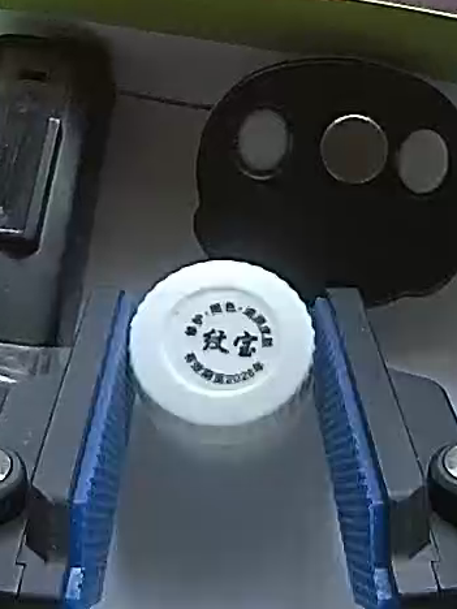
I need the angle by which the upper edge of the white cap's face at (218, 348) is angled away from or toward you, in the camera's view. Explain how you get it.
Normal (right, down, forward): x=-0.07, y=-0.34, z=-0.94
Result: 17 deg away from me
